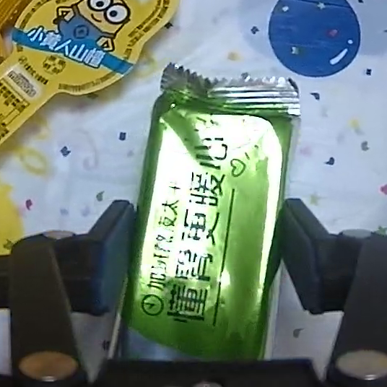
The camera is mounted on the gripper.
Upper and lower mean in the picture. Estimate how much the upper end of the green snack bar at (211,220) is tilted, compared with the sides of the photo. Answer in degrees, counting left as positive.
-8
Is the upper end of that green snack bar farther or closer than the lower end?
Farther.
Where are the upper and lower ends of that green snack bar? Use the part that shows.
(230,70) and (190,368)
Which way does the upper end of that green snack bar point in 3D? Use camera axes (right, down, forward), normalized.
(0.14, -0.96, 0.25)
